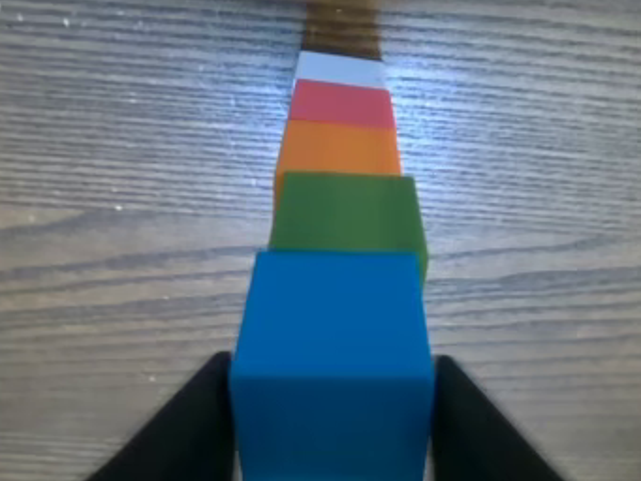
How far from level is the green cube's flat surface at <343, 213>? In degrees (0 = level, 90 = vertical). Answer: 79 degrees
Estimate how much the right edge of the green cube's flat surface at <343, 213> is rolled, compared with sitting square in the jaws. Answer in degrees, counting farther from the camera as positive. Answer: 5
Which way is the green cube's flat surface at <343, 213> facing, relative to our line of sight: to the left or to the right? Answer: to the right
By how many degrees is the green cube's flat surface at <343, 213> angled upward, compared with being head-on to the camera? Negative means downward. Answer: 48
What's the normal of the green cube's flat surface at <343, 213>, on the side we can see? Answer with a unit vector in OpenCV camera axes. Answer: (0.08, -0.70, -0.71)
